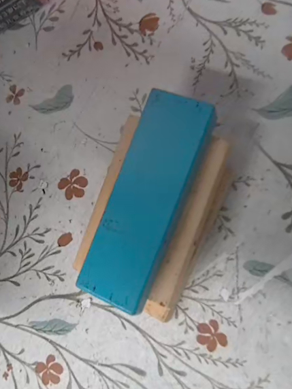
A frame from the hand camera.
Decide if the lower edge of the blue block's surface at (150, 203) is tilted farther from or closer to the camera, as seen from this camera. closer
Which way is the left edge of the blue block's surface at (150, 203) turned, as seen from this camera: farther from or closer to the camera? farther
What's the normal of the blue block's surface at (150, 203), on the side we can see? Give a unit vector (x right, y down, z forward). x=-0.23, y=-0.19, z=-0.95
